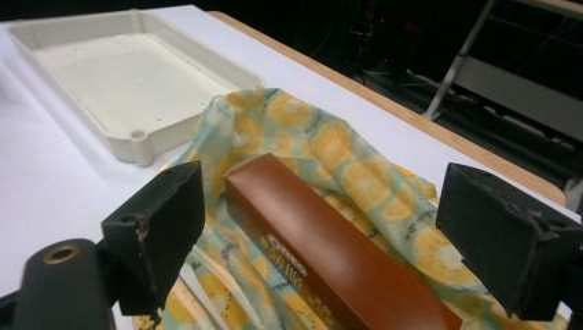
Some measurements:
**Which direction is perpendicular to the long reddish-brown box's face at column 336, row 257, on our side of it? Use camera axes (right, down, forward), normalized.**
x=0.08, y=-0.70, z=-0.71

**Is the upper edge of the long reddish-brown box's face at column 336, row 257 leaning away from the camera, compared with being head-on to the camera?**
yes

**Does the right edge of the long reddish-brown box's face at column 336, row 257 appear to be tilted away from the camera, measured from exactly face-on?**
yes

